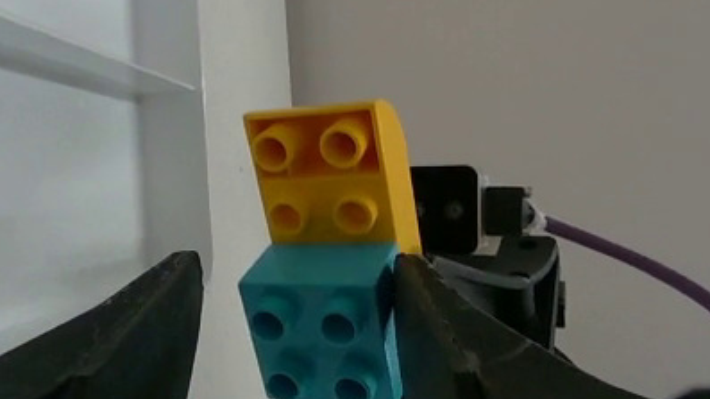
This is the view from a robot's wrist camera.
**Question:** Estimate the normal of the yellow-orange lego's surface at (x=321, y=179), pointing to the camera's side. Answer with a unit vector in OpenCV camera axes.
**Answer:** (-0.26, 0.30, -0.92)

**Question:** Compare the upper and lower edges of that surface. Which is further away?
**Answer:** Lower.

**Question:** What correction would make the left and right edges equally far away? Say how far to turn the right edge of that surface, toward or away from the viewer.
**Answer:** Turn it away from the viewer by 18 degrees.

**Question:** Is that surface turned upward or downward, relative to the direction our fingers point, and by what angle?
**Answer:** Up by 34 degrees.

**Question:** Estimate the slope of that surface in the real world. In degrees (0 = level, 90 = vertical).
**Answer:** 83 degrees.

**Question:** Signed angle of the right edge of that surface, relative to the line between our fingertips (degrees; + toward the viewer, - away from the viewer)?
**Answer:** 17

